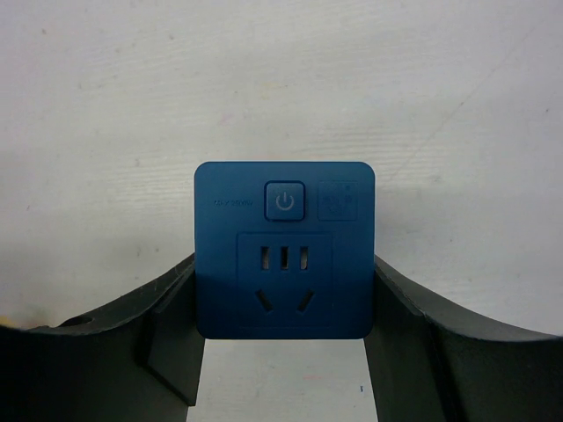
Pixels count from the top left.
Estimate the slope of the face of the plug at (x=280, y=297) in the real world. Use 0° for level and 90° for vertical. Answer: 9°
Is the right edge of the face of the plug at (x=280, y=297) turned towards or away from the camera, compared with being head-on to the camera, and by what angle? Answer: 2° towards
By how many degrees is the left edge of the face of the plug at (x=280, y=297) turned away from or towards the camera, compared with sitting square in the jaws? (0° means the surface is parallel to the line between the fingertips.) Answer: 1° away
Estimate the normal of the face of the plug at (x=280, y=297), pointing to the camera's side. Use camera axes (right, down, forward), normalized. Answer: (-0.04, 0.05, -1.00)
